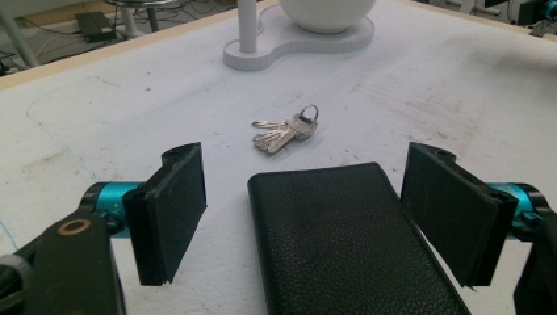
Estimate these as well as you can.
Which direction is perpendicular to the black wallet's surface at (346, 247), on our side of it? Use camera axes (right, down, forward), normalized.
x=0.05, y=-0.73, z=-0.69

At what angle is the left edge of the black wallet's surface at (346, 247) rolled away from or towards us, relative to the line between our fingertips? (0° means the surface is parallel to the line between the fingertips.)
Towards by 3 deg.

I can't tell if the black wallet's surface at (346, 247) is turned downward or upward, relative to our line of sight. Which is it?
Up.

